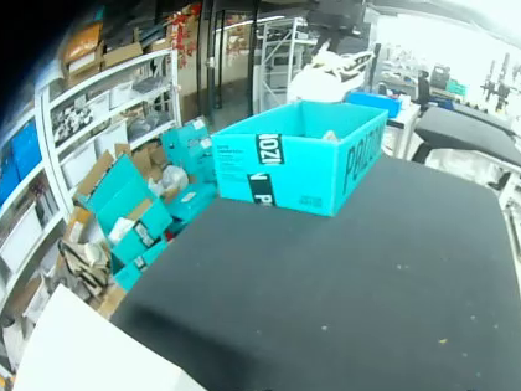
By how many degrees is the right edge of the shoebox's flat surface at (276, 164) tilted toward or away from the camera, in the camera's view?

32° toward

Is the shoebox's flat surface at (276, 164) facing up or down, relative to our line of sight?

Down

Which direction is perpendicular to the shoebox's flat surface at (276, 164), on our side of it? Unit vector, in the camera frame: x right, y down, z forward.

[-0.51, 0.48, -0.71]

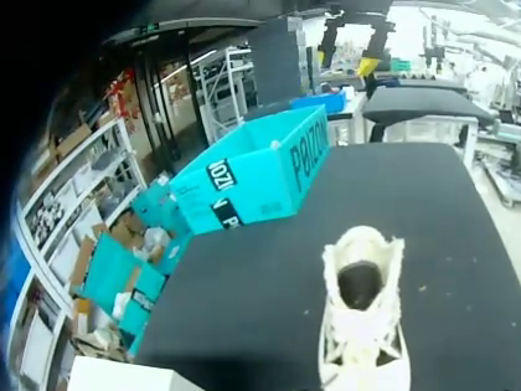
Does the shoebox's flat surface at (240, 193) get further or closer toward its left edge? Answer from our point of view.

Further

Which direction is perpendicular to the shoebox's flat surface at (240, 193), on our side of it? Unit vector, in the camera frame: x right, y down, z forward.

[-0.29, 0.51, -0.81]

